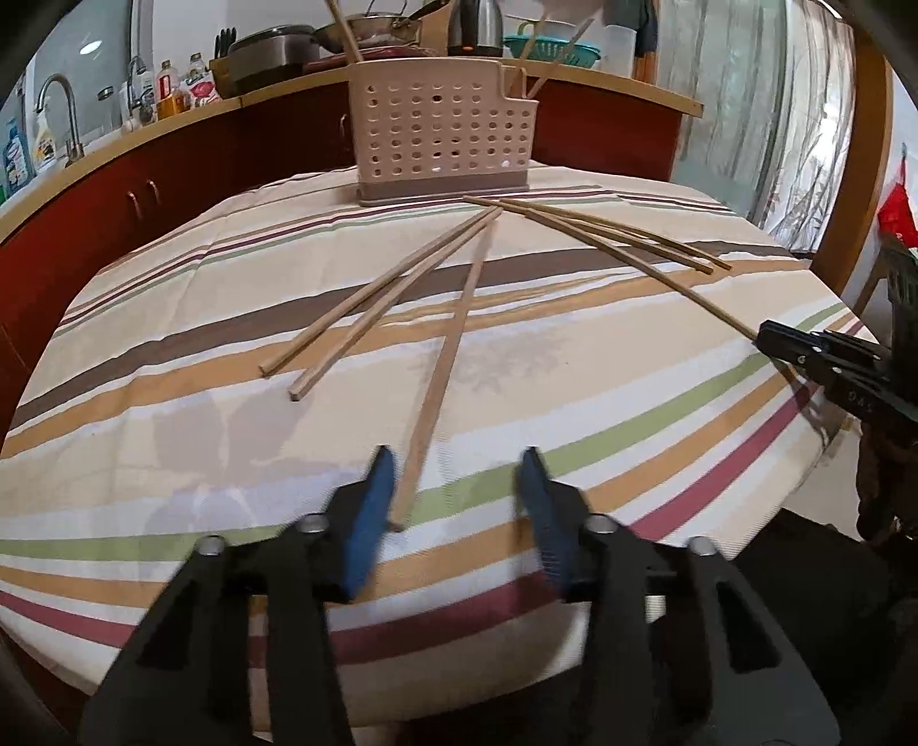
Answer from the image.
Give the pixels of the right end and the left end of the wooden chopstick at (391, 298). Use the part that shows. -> (500, 207) and (290, 398)
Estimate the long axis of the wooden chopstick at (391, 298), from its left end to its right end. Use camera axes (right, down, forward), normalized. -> x=0.45, y=-0.65, z=0.62
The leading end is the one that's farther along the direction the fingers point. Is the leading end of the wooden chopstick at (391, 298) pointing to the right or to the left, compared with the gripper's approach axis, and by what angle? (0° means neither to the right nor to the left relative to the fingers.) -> 30° right
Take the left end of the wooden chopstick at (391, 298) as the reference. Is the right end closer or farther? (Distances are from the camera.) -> farther
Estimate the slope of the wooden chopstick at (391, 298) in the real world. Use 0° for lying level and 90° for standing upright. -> 0°
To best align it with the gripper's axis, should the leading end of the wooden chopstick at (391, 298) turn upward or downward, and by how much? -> turn it 31° down
